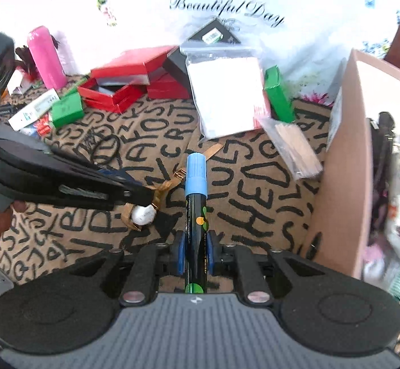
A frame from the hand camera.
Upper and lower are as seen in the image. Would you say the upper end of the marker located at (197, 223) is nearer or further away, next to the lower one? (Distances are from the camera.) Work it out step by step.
Ends: upper (197, 152); lower (196, 293)
Axis, lower to upper (right, down, forward): (0.00, -0.84, 0.55)
Result: further away
